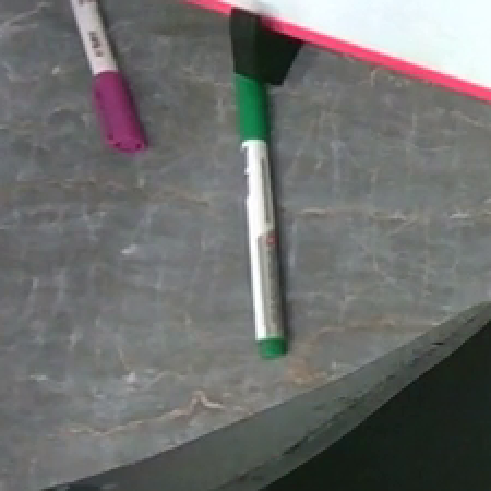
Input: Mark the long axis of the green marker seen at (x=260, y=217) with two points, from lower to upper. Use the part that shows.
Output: (x=271, y=357) and (x=251, y=75)
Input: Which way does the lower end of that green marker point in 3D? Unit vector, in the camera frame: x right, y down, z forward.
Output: (0.06, 0.95, -0.31)
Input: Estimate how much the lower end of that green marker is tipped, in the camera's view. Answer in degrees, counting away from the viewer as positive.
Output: -20
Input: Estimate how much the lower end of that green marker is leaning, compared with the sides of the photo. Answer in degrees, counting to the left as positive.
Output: -4
